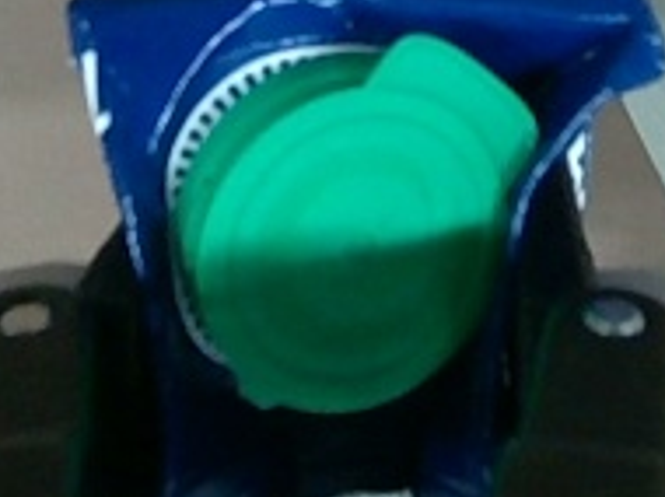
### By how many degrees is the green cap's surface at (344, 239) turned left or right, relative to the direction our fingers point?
Right by 7°.

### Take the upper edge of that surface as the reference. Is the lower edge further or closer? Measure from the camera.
Further.

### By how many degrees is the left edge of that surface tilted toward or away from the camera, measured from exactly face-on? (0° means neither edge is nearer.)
Toward by 3°.

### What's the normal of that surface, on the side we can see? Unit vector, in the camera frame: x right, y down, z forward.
(0.04, 0.41, -0.91)

